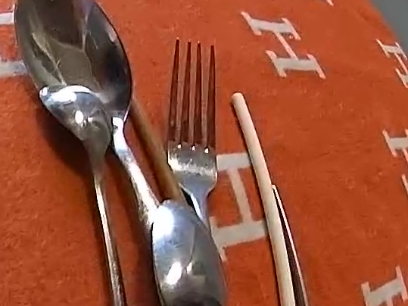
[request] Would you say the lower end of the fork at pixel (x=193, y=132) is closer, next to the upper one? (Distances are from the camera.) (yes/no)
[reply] yes
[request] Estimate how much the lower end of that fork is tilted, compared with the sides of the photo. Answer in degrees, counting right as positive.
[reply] 2
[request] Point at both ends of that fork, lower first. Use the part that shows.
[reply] (x=192, y=224) and (x=185, y=39)
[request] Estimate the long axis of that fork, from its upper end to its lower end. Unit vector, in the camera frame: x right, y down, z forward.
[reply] (0.01, 0.78, -0.62)
